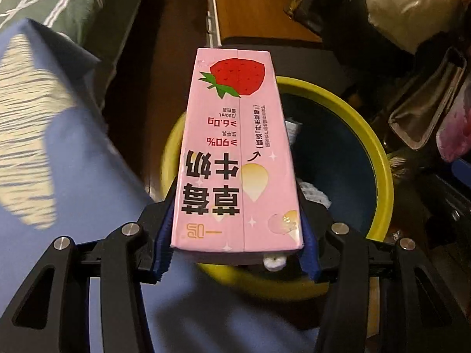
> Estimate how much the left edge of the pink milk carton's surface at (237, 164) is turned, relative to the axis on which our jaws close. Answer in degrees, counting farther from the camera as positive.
-4
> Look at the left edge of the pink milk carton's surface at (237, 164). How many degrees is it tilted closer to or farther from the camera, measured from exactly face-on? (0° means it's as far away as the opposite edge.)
closer by 7 deg
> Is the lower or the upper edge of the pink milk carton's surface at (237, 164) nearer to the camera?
lower
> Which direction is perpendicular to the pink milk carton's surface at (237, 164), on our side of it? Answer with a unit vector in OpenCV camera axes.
x=0.10, y=-0.42, z=-0.90
